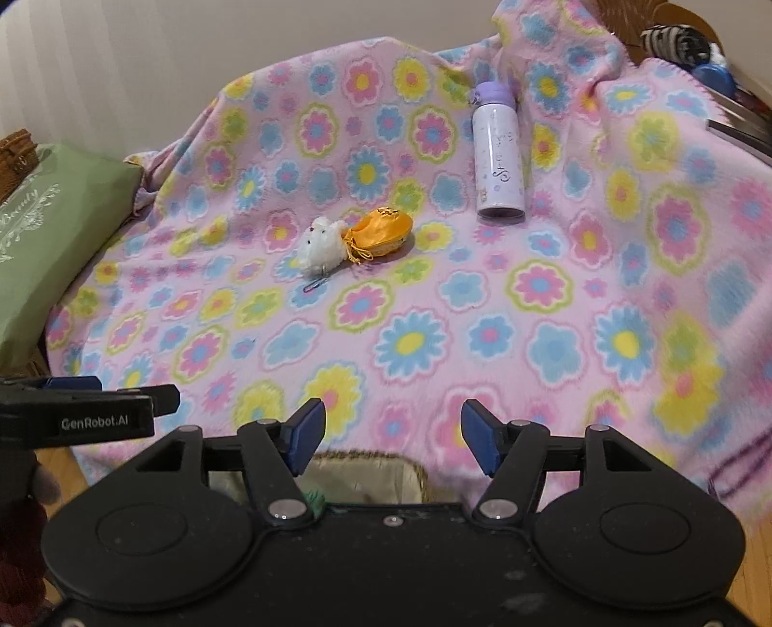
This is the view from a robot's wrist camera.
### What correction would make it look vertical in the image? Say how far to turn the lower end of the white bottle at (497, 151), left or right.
turn it 4 degrees left

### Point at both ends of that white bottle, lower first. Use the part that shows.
(500, 222) and (491, 81)

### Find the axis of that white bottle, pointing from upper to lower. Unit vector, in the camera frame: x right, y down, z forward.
x=-0.03, y=1.00, z=0.00

